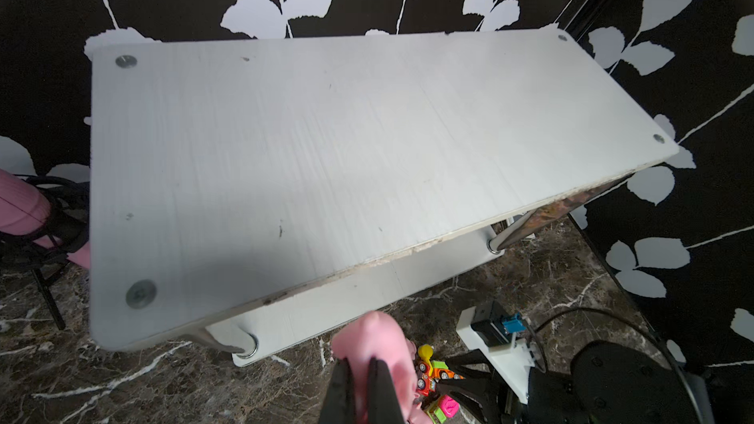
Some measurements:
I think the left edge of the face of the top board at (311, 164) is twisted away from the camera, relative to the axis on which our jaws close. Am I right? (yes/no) no
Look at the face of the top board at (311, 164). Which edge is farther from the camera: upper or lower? upper
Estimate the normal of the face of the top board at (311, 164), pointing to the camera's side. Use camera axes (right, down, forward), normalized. x=0.24, y=-0.49, z=-0.84
